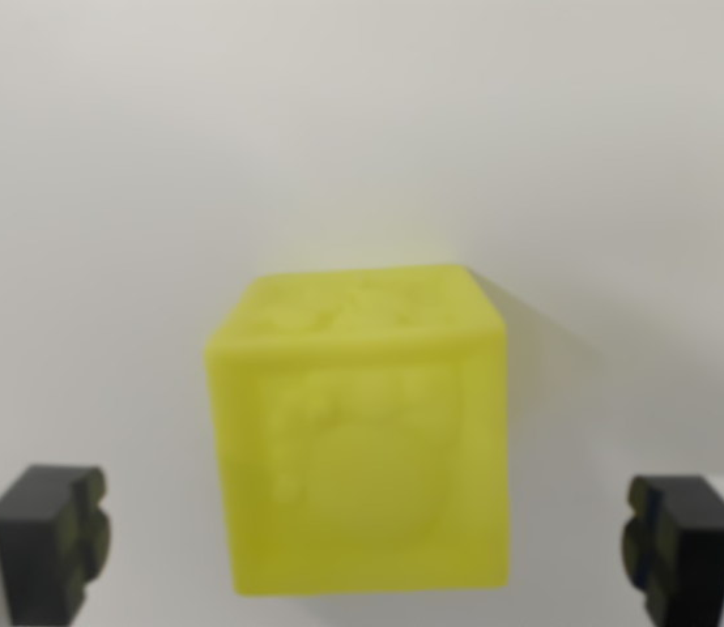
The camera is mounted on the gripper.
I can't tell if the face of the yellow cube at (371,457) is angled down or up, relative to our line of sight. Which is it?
down
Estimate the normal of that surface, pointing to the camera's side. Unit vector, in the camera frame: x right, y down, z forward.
[0.01, 0.26, -0.96]
